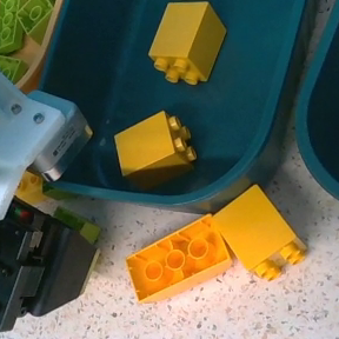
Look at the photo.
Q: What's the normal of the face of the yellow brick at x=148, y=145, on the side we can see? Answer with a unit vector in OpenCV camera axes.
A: (-0.43, -0.33, -0.84)
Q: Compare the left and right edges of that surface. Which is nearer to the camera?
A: right
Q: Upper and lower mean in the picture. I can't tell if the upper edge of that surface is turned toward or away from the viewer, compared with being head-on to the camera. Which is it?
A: away
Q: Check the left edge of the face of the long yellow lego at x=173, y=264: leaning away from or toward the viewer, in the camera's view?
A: away
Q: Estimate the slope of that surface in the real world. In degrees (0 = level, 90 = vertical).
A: 3 deg
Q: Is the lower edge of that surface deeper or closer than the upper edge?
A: closer
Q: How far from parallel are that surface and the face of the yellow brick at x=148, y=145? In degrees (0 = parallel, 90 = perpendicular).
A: 3 deg
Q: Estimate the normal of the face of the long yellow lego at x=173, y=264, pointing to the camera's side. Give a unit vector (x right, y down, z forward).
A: (-0.40, -0.37, -0.84)
